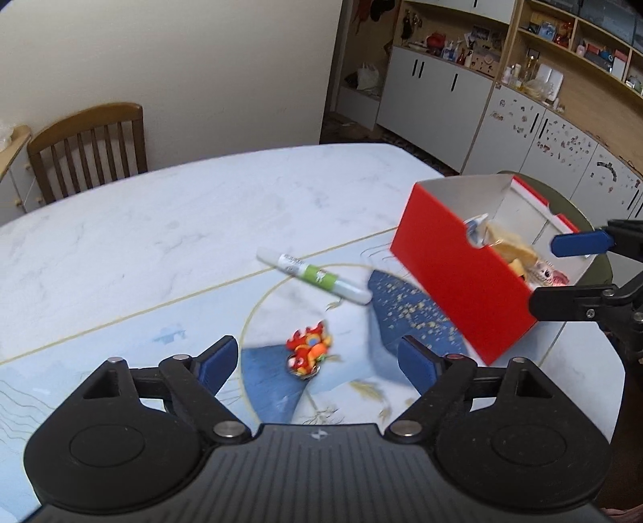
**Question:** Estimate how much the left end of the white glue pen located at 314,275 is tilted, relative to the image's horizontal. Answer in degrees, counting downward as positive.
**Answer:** -24

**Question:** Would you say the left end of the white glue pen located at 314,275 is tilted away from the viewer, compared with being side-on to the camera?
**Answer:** Yes.

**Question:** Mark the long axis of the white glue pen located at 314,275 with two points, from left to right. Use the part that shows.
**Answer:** 257,250 and 370,300

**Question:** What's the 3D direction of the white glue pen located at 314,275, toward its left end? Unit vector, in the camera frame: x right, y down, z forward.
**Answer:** [-0.90, -0.39, 0.20]

